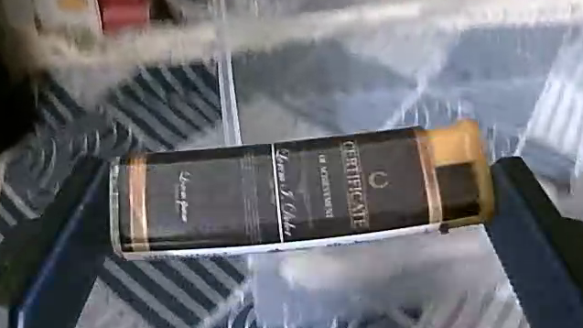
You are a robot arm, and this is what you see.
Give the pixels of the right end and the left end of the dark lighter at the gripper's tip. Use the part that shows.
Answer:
x=490, y=164 and x=106, y=212
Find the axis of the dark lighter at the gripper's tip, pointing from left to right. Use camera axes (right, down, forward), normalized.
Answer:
(0.99, -0.12, 0.04)
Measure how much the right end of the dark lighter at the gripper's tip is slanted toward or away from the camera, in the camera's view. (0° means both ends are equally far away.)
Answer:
3 deg away from the camera.
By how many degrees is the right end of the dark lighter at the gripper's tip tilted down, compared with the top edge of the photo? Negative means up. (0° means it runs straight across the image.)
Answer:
-7
